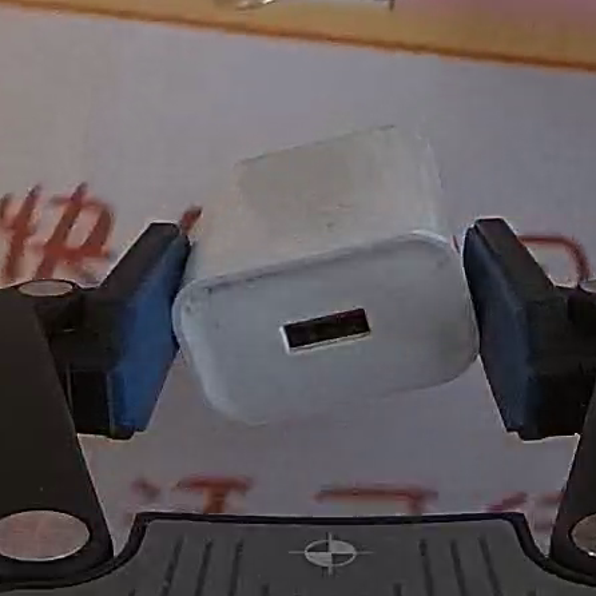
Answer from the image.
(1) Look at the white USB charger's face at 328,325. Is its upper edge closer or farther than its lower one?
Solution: closer
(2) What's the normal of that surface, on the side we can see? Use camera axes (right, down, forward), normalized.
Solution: [-0.01, 0.52, -0.86]
